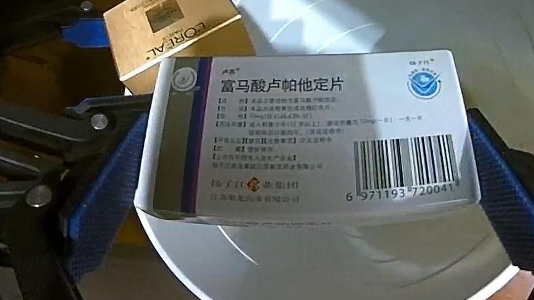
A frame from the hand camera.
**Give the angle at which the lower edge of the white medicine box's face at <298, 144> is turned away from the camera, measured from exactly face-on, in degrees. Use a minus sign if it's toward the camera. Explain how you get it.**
Normal (right, down, forward): (-0.14, -0.25, -0.96)
Result: -15

